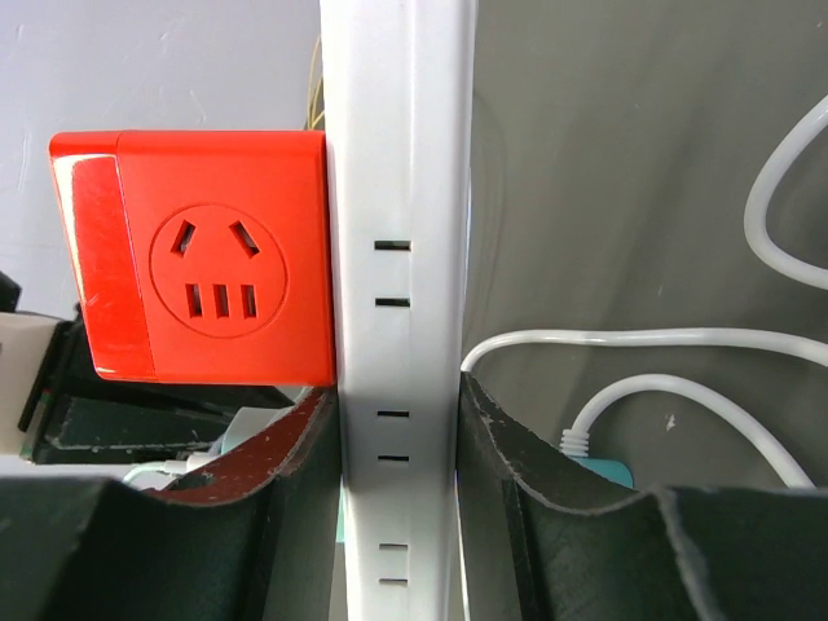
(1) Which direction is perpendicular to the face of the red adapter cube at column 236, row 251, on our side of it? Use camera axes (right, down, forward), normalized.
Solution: x=0.00, y=0.36, z=-0.93
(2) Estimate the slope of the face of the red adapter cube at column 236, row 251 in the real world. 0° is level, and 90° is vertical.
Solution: 62 deg
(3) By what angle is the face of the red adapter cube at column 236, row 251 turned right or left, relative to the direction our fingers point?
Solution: Left by 1 deg
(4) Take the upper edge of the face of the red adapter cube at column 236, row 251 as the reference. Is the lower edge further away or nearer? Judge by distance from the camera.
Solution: Further away
